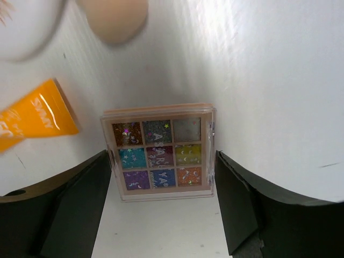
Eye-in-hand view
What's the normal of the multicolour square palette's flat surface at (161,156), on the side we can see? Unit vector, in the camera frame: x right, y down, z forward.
(0.04, 0.41, -0.91)
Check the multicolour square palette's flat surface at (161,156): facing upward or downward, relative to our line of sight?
down
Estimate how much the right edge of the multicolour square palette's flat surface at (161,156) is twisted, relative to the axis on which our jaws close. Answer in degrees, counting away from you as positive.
2
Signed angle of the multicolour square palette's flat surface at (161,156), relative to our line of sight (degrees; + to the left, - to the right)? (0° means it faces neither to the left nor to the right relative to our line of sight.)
0
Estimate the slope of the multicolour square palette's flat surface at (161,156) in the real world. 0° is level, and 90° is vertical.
3°
